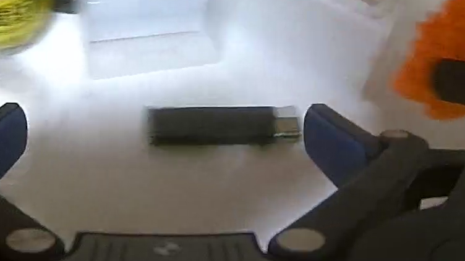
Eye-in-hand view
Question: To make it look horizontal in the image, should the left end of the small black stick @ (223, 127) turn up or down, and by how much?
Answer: turn it up by 3 degrees

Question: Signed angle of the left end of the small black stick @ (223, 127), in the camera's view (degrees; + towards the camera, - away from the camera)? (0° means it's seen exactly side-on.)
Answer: 18

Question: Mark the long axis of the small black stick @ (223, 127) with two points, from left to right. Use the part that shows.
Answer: (145, 129) and (301, 122)

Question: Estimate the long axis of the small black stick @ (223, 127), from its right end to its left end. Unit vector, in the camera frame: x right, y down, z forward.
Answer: x=-0.95, y=0.04, z=-0.31

